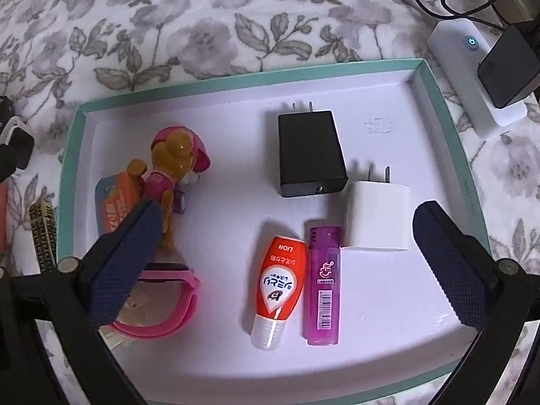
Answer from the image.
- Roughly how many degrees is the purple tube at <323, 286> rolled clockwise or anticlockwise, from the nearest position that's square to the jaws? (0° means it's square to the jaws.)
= 4° clockwise
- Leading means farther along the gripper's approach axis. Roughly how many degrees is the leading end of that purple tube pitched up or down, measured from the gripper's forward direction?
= 48° up
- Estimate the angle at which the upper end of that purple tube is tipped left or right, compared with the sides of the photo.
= 3° right
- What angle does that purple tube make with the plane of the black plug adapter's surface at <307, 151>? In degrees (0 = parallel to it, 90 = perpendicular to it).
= 4°
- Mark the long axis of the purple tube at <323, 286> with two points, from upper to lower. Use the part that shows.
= <325, 226> and <320, 345>
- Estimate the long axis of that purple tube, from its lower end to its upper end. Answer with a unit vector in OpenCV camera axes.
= (0.07, -0.98, 0.17)
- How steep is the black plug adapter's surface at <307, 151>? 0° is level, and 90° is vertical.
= 3°
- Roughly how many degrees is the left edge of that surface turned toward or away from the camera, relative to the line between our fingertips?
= 2° away
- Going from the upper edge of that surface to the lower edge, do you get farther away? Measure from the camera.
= no
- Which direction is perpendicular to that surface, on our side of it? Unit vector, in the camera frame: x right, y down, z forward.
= (-0.08, -0.25, -0.97)
